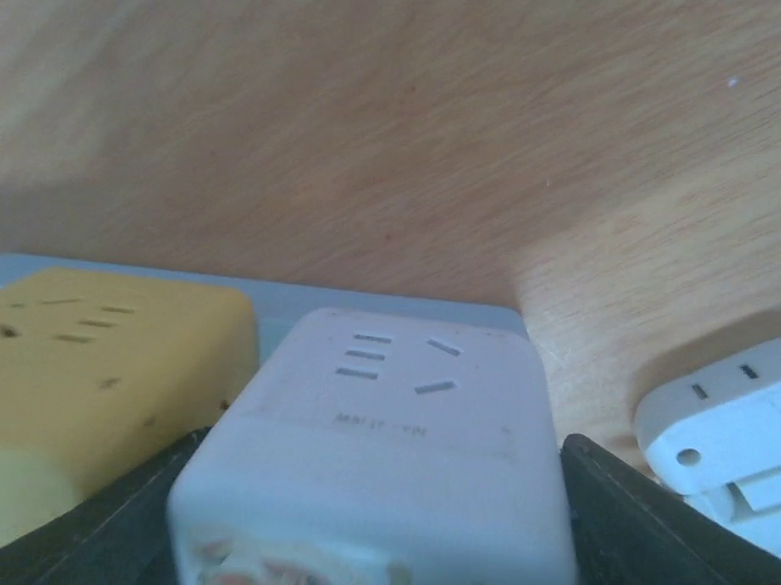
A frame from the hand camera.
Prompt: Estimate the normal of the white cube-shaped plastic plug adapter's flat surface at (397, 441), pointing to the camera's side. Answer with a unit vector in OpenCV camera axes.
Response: [0.09, -0.90, -0.42]

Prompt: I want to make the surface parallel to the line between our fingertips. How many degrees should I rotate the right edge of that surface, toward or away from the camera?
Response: turn it toward the camera by 5 degrees

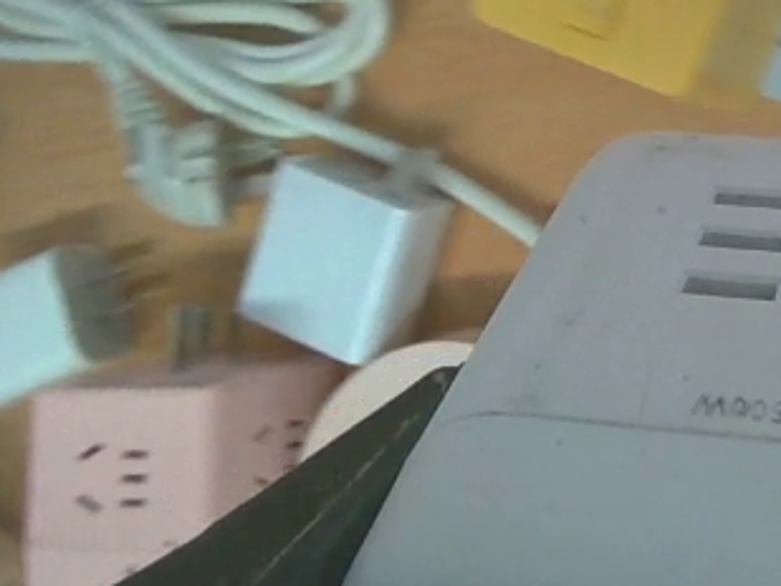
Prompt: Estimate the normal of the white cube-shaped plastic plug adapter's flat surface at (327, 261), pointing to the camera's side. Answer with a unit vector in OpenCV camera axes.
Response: [-0.55, 0.12, -0.82]

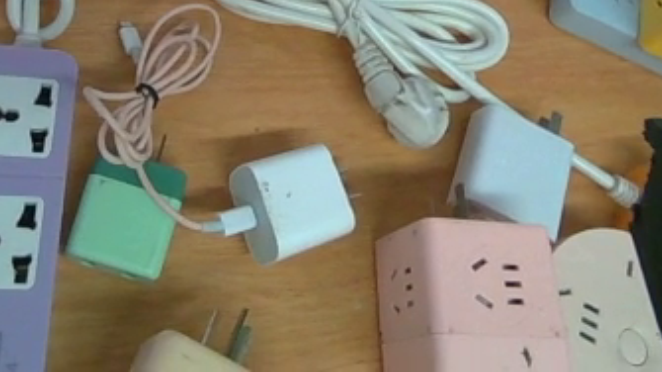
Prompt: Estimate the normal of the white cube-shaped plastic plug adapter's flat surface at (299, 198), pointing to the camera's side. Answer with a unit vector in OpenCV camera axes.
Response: [0.46, -0.28, -0.84]

